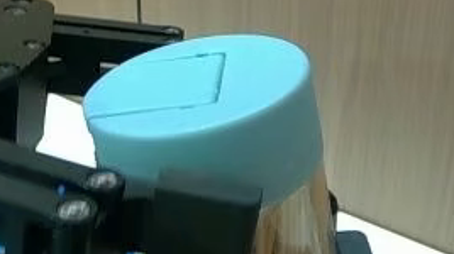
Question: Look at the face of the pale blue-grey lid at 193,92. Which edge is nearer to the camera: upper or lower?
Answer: lower

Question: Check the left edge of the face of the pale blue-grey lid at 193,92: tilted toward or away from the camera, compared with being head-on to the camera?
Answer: away

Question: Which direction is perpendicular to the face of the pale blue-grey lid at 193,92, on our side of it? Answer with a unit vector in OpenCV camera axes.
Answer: [-0.14, -0.87, -0.47]

